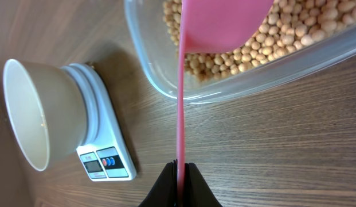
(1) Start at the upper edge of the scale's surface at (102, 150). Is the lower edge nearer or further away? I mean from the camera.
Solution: further away
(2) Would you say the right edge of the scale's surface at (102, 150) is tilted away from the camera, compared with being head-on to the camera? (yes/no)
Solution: no
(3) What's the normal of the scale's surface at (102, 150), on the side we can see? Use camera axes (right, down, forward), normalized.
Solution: [-0.55, 0.30, -0.78]
